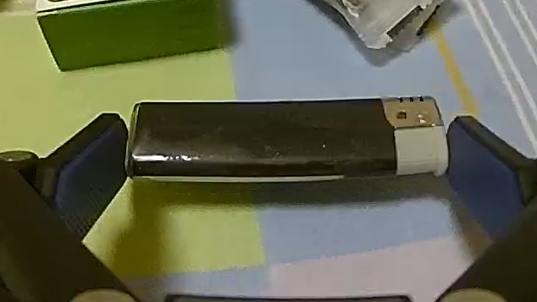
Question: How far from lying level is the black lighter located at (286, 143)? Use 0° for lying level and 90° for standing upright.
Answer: 1°

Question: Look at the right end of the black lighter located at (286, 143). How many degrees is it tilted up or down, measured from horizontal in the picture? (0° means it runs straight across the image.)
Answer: 3° up

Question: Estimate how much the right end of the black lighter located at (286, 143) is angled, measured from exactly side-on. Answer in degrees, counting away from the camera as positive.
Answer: 2

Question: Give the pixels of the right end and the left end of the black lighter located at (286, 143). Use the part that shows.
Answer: (447, 132) and (126, 146)

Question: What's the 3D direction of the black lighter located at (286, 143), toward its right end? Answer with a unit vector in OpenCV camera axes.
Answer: [1.00, -0.04, 0.00]

